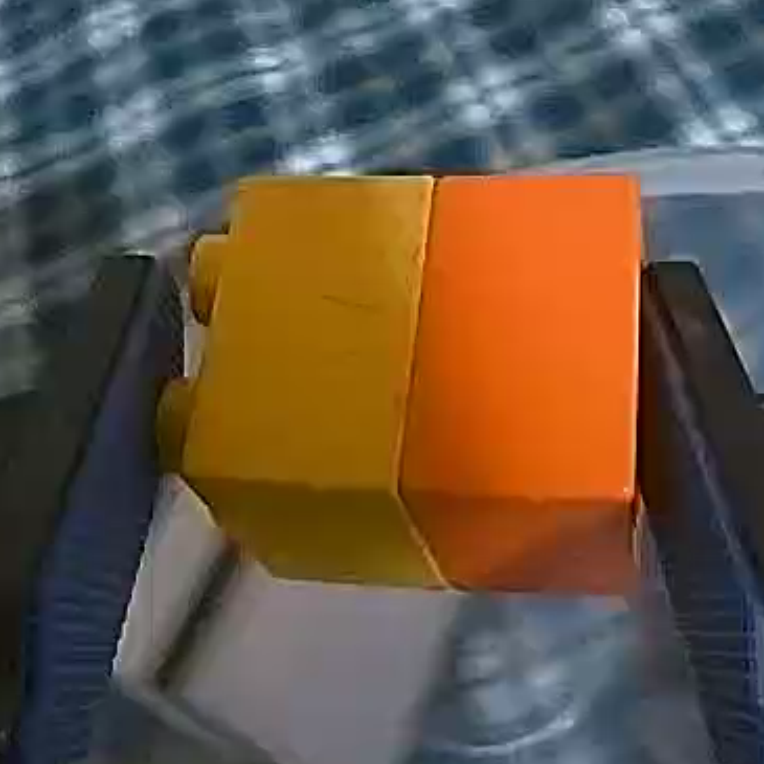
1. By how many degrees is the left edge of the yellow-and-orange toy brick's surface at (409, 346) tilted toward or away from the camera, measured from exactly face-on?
9° away from the camera.
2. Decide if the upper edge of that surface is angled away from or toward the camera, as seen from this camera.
Away from the camera.
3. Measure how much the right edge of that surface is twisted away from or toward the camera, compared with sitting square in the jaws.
9° toward the camera.
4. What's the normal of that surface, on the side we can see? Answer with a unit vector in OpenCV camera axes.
[-0.16, -0.39, -0.91]
